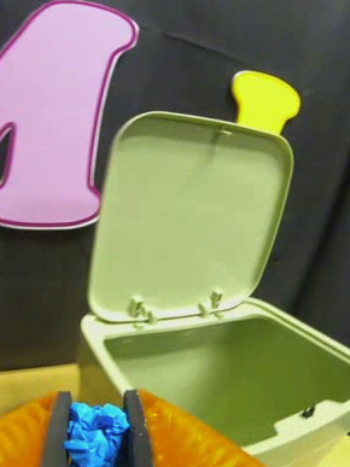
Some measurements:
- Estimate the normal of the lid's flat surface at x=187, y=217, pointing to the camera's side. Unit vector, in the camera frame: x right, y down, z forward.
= x=0.52, y=0.33, z=-0.79
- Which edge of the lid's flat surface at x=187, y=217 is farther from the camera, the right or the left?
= Right
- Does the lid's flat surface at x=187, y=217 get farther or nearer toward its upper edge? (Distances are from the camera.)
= Nearer
